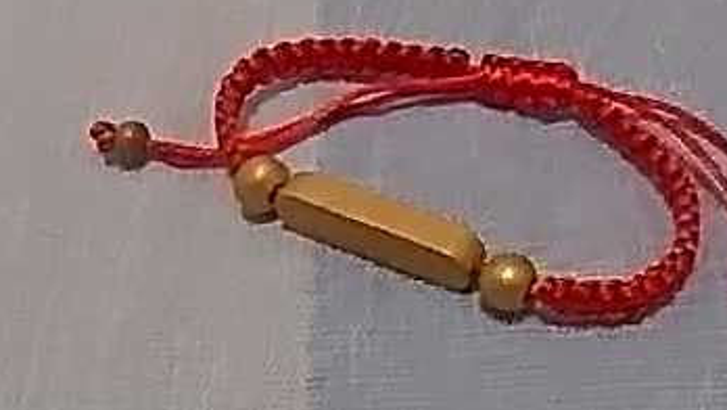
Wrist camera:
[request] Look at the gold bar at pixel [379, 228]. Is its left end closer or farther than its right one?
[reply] farther
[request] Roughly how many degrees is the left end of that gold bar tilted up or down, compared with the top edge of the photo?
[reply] up by 19°
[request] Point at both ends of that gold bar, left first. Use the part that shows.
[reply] [276, 193] and [480, 265]
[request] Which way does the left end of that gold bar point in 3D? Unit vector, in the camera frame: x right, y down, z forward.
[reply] (-0.87, -0.30, 0.40)
